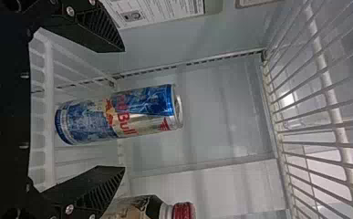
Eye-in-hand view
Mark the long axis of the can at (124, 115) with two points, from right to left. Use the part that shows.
(181, 105) and (55, 127)
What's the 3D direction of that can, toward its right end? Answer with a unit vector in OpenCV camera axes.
x=0.97, y=-0.17, z=-0.16
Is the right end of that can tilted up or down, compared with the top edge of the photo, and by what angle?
10° up
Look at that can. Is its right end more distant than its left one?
no
